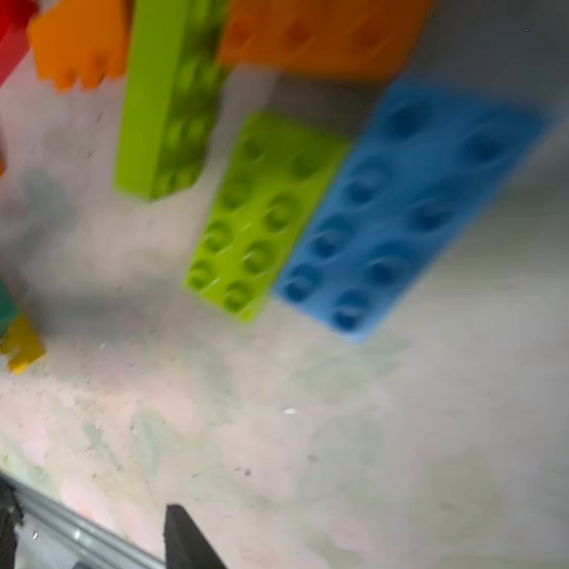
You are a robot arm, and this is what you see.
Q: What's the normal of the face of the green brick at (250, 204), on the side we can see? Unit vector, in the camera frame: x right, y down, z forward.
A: x=-0.32, y=0.35, z=-0.88
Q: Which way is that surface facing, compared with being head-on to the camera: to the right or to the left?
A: To the left
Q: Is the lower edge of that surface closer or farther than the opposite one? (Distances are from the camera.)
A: Farther
